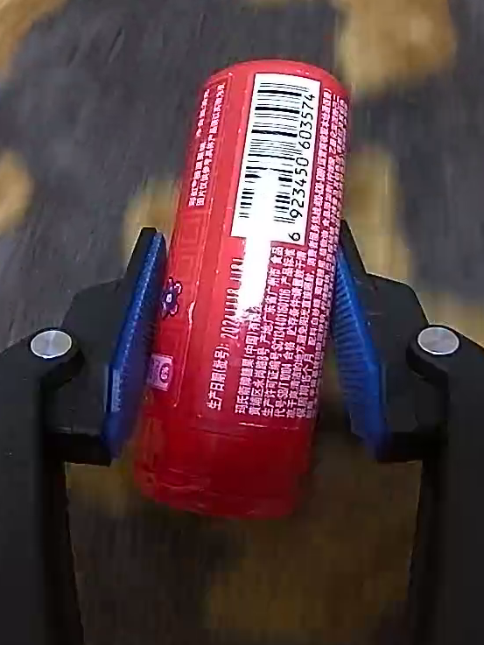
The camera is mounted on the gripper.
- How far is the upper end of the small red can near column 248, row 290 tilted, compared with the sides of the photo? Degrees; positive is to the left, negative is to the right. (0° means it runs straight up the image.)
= -10
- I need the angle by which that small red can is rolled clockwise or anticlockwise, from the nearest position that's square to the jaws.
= 12 deg clockwise
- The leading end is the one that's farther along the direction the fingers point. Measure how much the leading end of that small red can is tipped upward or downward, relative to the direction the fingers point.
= 50 deg upward
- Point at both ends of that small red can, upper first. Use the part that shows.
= column 284, row 60 and column 208, row 514
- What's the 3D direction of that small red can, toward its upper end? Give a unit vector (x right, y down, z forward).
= x=0.16, y=-0.99, z=0.05
